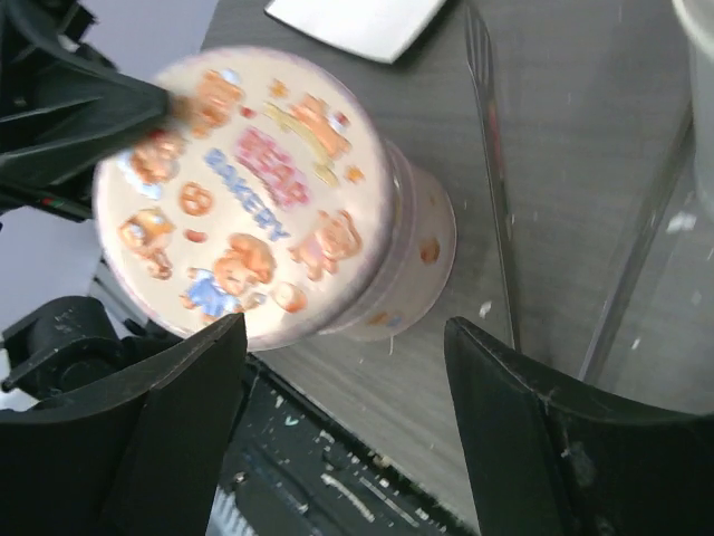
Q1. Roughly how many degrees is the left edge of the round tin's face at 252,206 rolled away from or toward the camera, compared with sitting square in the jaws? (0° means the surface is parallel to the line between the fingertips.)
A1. Away by 3 degrees

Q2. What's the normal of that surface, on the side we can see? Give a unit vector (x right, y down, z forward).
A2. [-0.05, 0.00, -1.00]

